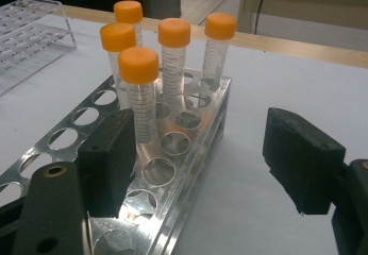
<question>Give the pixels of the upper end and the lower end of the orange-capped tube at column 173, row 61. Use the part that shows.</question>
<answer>column 176, row 18 and column 171, row 101</answer>
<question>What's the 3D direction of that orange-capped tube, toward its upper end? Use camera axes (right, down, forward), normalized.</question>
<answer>x=0.08, y=-0.65, z=-0.75</answer>
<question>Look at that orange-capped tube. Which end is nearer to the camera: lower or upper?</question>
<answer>upper</answer>
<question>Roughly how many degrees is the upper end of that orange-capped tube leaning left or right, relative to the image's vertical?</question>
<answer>right by 3 degrees</answer>
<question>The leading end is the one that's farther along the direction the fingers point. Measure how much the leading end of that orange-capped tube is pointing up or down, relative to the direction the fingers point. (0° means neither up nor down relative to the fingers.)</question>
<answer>down by 59 degrees</answer>
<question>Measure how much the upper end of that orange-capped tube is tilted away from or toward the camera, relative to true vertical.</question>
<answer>toward by 3 degrees</answer>
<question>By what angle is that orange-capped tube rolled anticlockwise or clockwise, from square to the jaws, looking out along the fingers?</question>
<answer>clockwise by 5 degrees</answer>
